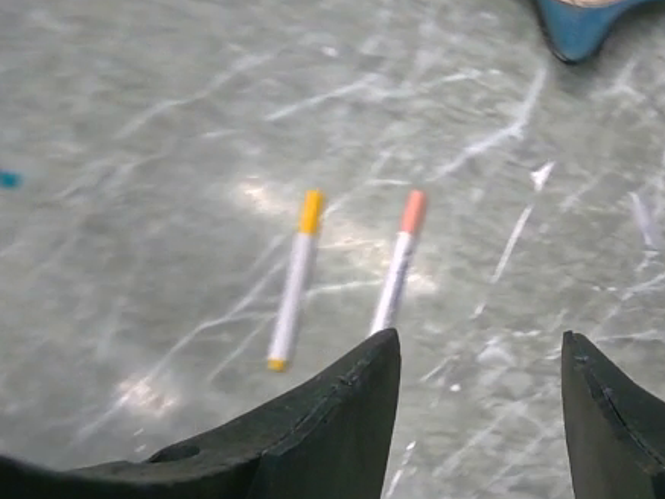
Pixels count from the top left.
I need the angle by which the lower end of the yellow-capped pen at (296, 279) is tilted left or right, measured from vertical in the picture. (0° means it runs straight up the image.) 12° left
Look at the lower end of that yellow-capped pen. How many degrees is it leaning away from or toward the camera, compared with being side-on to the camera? 5° toward
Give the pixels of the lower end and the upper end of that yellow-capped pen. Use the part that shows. (276, 370) and (316, 190)
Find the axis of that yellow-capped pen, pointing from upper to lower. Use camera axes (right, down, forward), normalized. [-0.20, 0.97, -0.15]
